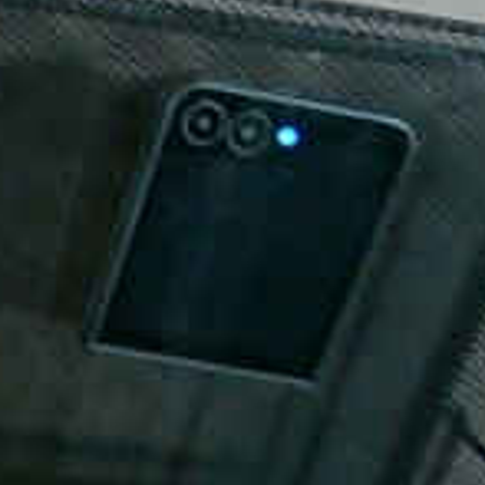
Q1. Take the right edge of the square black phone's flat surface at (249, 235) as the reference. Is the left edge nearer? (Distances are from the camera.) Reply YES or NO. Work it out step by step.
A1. Normal (right, down, forward): (0.33, 0.34, -0.88)
Result: YES

